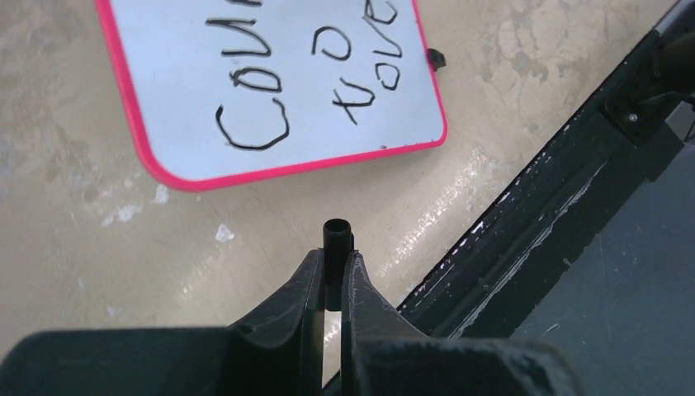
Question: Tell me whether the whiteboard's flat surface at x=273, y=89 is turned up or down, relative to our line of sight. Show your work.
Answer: Normal (right, down, forward): (0.65, -0.16, -0.74)
Result: up

